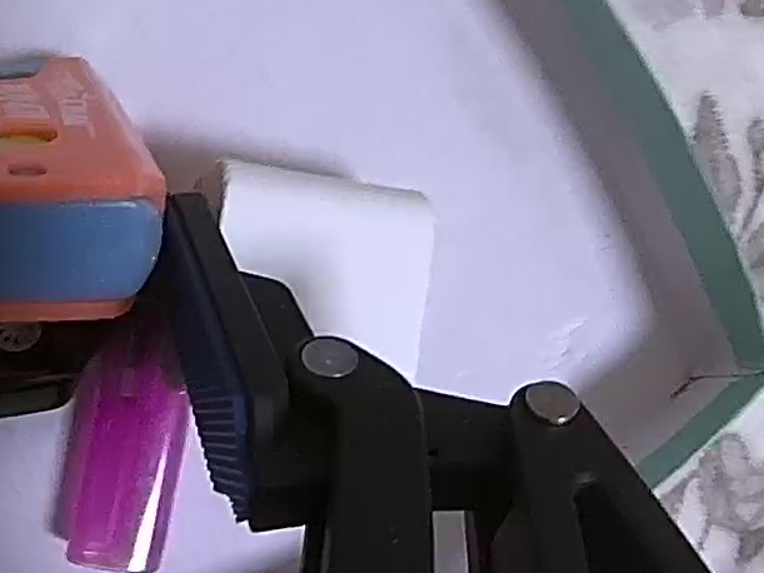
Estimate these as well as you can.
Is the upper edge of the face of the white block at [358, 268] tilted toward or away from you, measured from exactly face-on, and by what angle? 6° away from me
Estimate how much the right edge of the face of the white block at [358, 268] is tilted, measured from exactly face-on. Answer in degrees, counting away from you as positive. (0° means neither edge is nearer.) 13
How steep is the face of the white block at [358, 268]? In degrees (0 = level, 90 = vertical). 4°
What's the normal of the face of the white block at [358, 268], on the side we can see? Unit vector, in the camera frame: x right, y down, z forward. [0.26, -0.07, -0.96]
